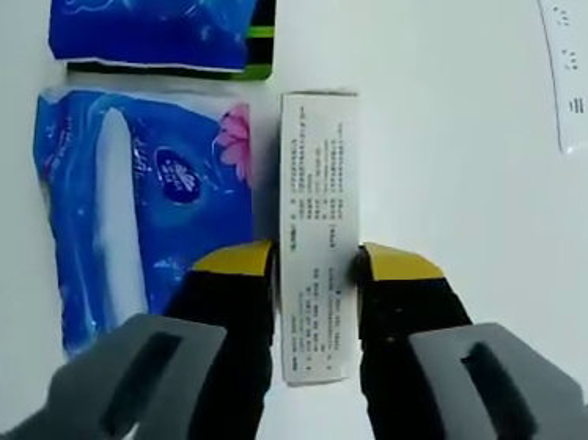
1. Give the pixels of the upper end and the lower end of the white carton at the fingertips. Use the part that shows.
(324, 93) and (315, 385)
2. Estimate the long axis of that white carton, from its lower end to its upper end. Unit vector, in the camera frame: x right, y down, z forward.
[0.02, -0.96, -0.29]
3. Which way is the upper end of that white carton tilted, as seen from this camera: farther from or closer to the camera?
Closer to the camera.
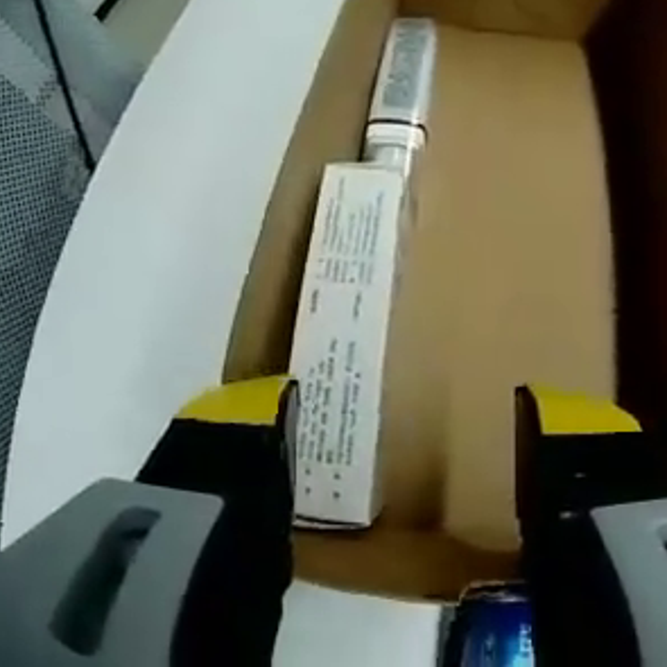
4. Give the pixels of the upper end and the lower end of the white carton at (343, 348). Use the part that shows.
(359, 165) and (333, 528)
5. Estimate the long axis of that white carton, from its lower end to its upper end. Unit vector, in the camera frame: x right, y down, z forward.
[0.09, -0.96, 0.25]
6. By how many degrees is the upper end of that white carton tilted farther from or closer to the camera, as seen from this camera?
Farther from the camera by 15 degrees.
